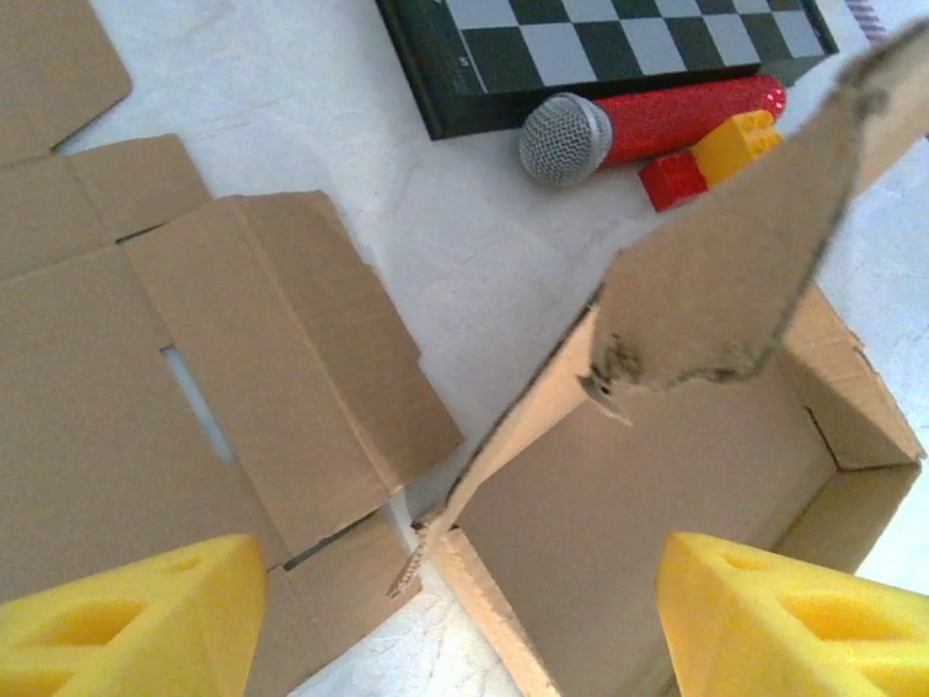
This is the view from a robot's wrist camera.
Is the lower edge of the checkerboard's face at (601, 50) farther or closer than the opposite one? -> Closer
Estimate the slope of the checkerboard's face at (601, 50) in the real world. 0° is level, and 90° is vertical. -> 0°
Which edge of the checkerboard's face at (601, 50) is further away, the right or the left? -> Right
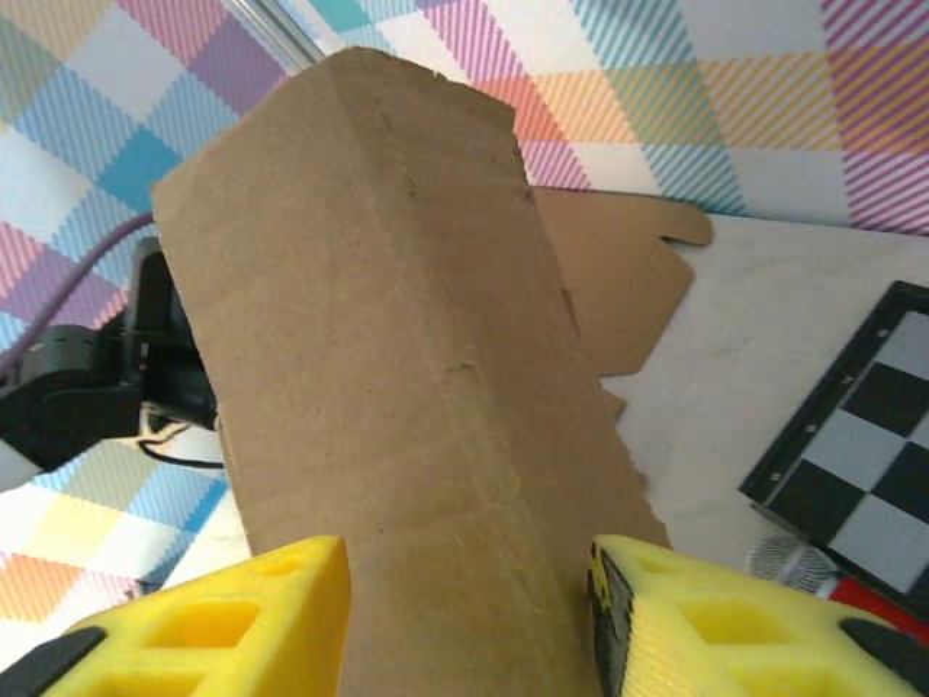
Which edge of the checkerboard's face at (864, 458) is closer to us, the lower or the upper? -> Lower
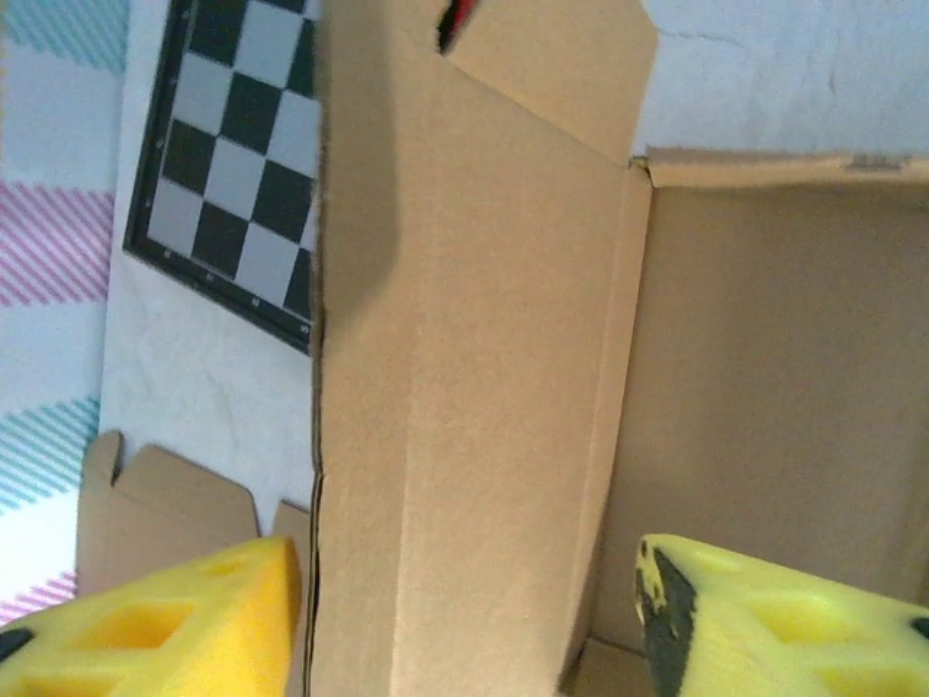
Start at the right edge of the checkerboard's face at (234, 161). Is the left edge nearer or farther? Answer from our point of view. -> Farther
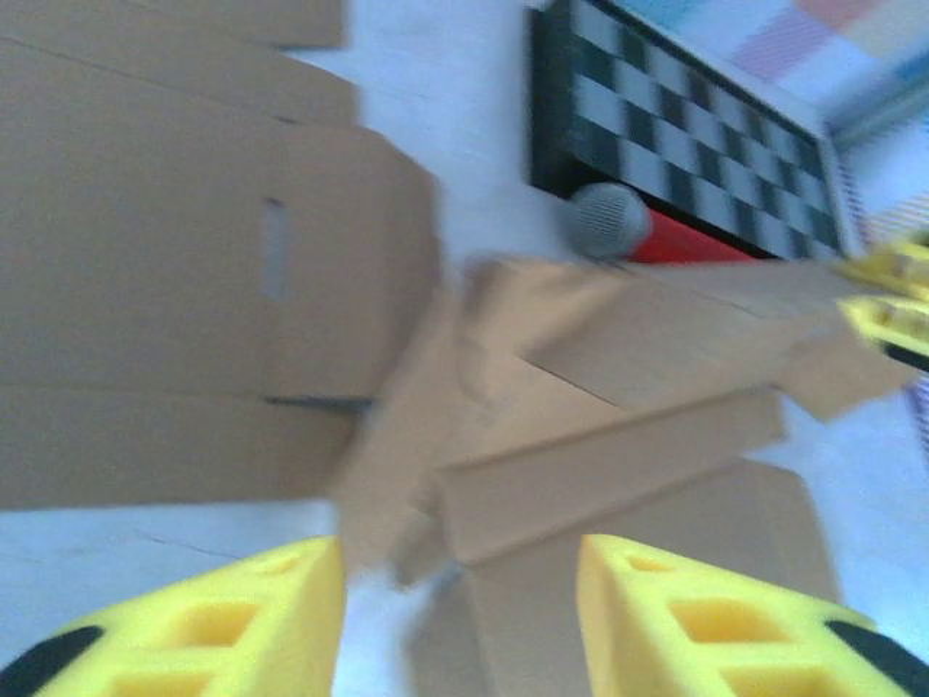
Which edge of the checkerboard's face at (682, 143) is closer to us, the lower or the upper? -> Lower
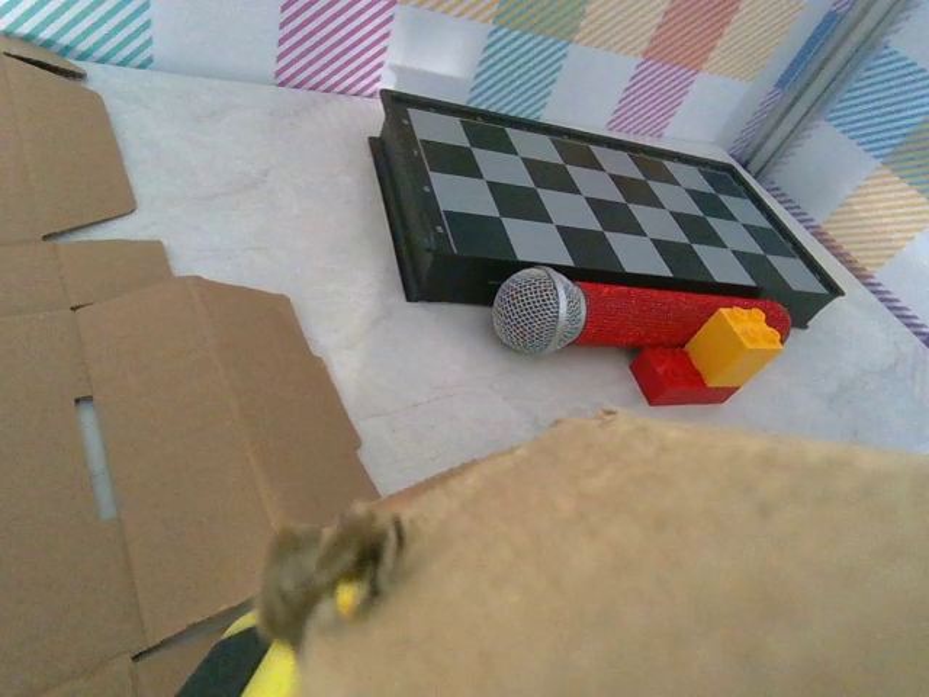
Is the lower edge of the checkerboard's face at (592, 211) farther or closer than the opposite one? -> Closer
